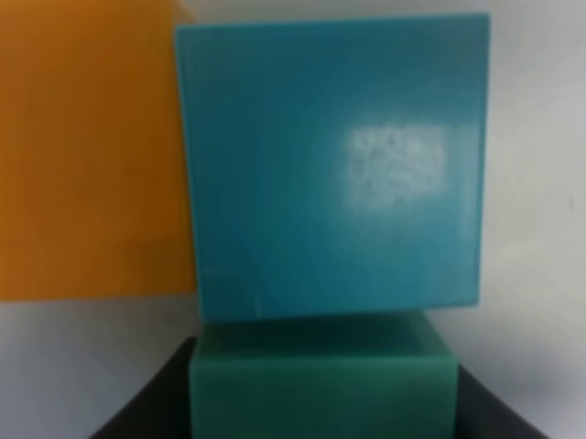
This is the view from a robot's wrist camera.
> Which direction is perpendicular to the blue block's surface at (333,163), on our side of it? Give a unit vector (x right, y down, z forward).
[0.04, 0.24, -0.97]
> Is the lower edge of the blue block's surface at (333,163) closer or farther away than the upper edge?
farther away
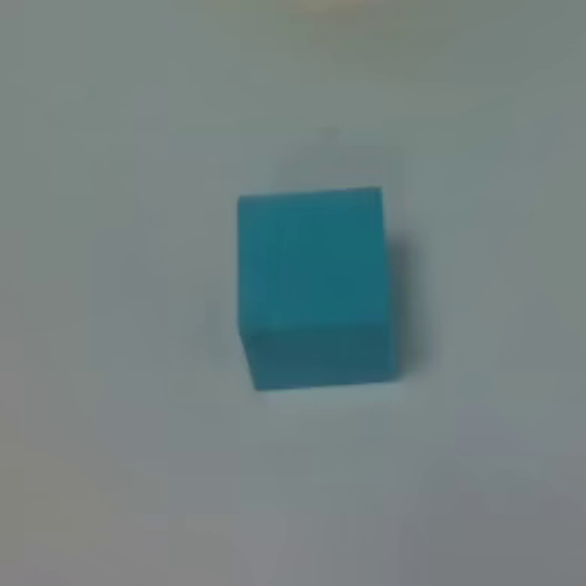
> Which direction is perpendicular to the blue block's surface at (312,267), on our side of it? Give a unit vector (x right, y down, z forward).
[-0.06, -0.42, -0.91]
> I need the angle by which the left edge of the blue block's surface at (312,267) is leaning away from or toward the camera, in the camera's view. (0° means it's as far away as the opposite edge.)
away by 3°
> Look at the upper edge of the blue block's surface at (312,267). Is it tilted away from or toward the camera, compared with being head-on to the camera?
away
